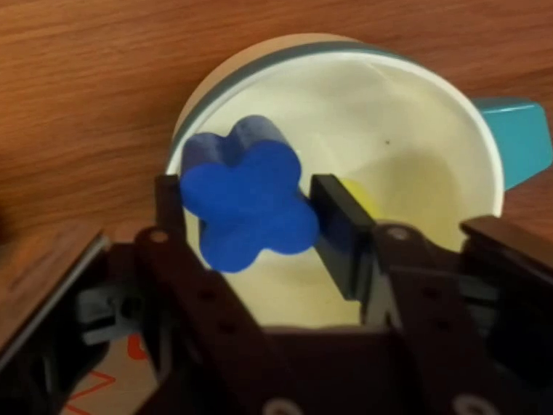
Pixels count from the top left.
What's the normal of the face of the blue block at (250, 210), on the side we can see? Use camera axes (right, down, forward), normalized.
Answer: [0.18, 0.25, -0.95]
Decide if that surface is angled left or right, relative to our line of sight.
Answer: right
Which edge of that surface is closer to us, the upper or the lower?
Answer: upper
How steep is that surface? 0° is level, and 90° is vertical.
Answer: 14°
